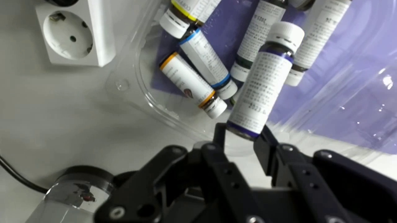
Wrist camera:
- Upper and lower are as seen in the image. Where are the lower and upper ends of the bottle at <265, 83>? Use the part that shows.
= <241, 136> and <292, 23>
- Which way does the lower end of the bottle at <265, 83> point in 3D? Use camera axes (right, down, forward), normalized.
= x=-0.37, y=0.91, z=0.16
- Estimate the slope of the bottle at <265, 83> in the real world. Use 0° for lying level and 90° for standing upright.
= 19 degrees.
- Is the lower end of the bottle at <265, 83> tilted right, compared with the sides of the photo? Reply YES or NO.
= NO
